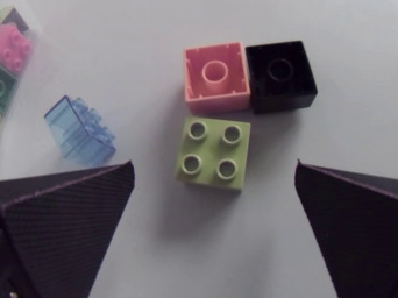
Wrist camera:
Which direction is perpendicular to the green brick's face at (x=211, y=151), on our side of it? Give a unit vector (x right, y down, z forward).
(-0.14, -0.20, -0.97)
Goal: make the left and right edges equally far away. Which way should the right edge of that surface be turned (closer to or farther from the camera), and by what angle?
Turn it farther from the camera by 5 degrees
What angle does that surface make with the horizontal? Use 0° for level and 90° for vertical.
2 degrees
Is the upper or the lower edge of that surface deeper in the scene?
Upper
